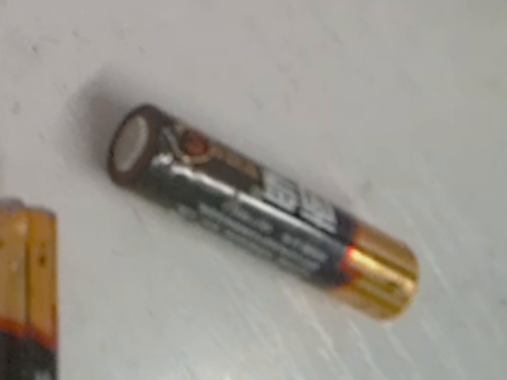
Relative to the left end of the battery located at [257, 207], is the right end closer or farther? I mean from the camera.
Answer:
farther
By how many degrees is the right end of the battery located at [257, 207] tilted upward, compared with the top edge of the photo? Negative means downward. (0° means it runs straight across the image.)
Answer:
-29
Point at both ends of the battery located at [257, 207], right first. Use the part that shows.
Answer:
[413, 294] and [117, 129]
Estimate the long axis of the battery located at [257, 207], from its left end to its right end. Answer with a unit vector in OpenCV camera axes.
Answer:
[0.73, 0.37, 0.58]
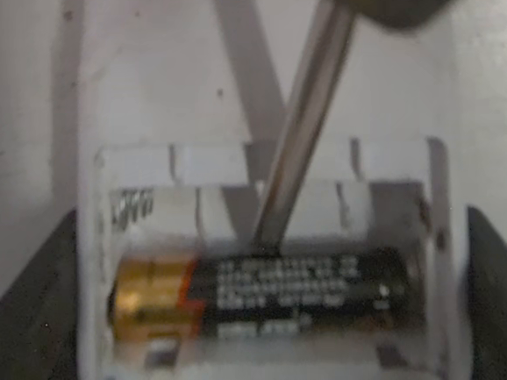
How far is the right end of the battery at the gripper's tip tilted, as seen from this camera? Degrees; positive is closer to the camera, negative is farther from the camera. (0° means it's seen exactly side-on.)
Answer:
0
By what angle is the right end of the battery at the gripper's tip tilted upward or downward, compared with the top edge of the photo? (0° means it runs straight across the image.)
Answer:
upward by 2 deg
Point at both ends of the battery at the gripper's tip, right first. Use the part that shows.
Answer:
[417, 290] and [108, 302]
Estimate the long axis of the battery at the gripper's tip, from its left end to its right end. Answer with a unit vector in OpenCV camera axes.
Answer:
[1.00, -0.04, -0.01]
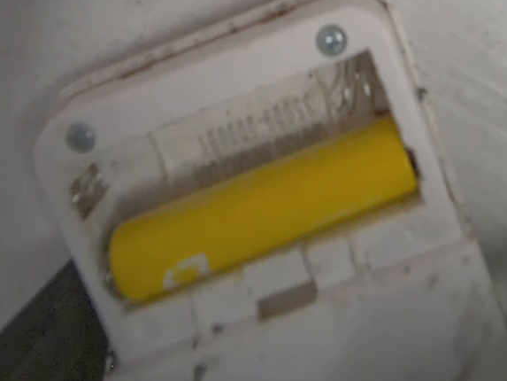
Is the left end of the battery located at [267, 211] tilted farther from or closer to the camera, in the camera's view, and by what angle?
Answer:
farther from the camera by 14 deg
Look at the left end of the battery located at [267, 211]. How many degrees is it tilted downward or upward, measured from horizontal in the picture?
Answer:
downward by 23 deg
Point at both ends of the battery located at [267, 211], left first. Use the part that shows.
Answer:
[111, 279] and [408, 150]
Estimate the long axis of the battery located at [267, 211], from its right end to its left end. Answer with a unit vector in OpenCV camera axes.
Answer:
[-0.91, 0.33, 0.24]
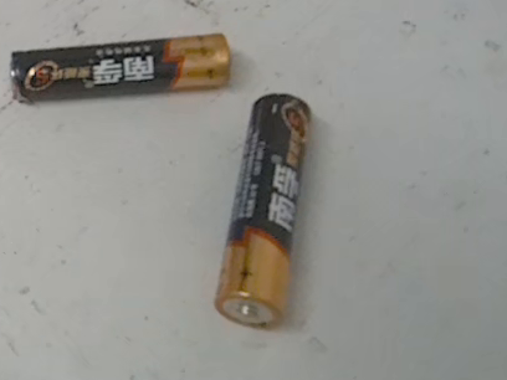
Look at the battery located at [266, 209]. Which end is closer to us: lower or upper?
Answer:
the lower end
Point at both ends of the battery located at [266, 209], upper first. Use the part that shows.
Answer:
[282, 94] and [249, 326]
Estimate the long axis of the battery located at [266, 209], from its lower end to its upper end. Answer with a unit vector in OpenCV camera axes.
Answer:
[0.14, -0.82, 0.55]
